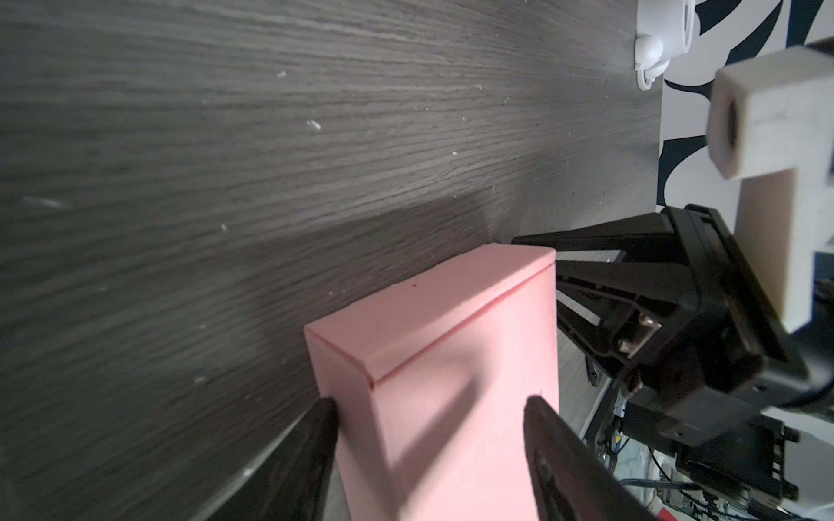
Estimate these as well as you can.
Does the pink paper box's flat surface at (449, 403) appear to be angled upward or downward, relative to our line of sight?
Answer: Down.
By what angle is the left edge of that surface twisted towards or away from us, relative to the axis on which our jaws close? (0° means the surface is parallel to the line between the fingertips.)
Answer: Towards by 41°.
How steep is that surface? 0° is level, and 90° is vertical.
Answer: 3°.
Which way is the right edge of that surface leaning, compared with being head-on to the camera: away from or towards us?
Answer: Away.
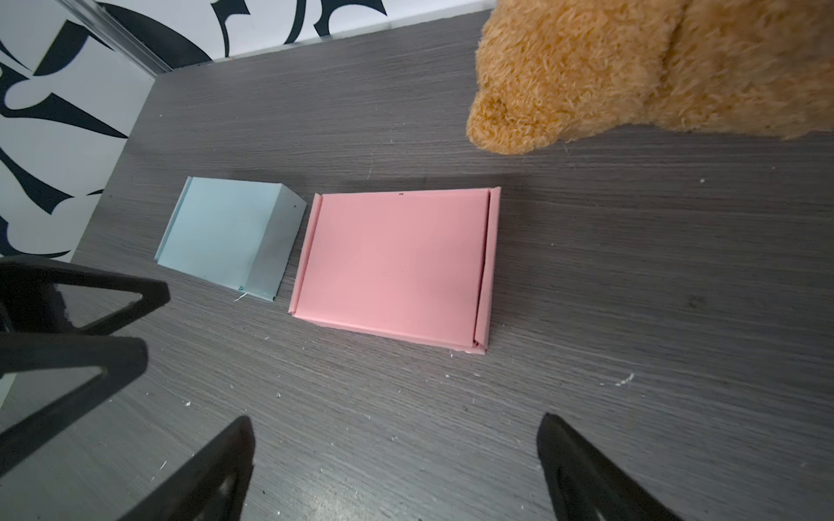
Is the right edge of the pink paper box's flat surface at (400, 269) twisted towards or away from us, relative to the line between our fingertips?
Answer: Towards.
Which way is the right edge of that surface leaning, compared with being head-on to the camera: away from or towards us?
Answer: Towards.
